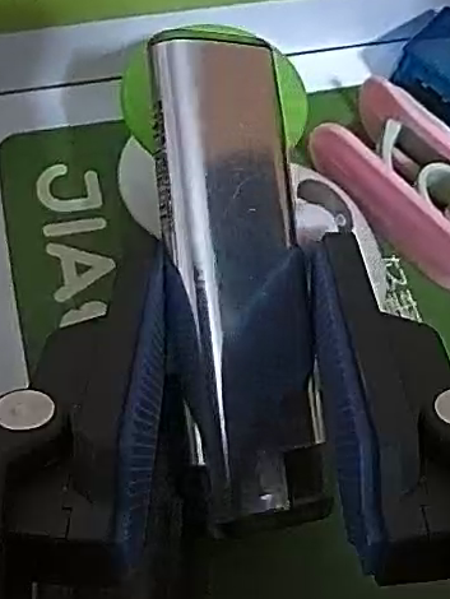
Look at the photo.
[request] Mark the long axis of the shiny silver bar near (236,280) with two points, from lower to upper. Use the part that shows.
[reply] (264,527) and (210,31)
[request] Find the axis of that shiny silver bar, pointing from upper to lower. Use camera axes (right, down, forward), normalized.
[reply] x=0.10, y=0.99, z=-0.12
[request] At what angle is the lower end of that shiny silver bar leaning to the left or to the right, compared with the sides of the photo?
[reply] 6° right
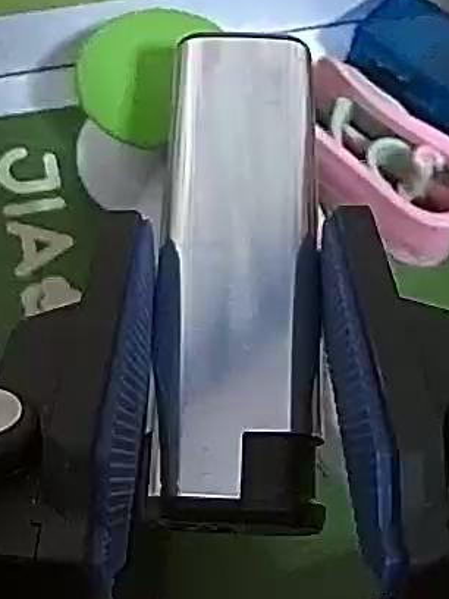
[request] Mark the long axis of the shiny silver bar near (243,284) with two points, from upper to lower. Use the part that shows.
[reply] (242,36) and (243,531)
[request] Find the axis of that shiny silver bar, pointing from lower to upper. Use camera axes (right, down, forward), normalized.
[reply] x=0.01, y=-0.95, z=0.30
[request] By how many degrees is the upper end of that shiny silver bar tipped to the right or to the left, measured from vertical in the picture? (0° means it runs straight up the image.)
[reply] 0°
